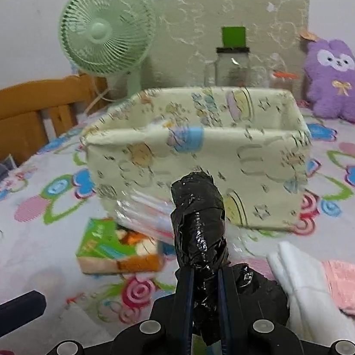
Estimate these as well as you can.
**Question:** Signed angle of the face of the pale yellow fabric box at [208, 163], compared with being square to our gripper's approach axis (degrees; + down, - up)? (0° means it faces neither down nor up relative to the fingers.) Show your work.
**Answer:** Normal (right, down, forward): [-0.24, 0.53, -0.81]
Fingers: [0.10, -0.14, 0.98]
Result: 24

